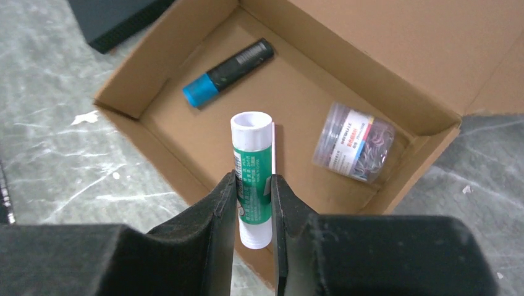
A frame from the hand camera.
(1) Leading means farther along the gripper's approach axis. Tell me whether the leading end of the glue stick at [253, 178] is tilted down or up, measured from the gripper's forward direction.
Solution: Up
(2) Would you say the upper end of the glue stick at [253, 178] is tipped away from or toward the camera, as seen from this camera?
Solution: Toward
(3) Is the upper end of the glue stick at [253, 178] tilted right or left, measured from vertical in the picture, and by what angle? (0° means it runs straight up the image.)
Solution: 2° left
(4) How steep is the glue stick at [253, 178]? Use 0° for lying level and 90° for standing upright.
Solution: 37°
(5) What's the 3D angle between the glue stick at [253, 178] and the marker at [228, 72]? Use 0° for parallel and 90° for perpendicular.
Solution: 62°
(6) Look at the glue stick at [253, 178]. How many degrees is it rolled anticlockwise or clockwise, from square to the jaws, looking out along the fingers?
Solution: 0°
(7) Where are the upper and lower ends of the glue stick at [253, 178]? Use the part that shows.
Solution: [251, 111] and [256, 249]
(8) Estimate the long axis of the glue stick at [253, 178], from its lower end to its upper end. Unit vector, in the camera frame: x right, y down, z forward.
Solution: (-0.02, -0.88, -0.48)
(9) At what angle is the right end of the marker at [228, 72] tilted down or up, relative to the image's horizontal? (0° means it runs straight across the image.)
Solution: 33° up
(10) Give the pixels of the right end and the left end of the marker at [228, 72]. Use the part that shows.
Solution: [270, 44] and [187, 100]
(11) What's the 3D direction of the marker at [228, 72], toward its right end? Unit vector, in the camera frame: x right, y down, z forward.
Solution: (0.83, -0.55, -0.01)
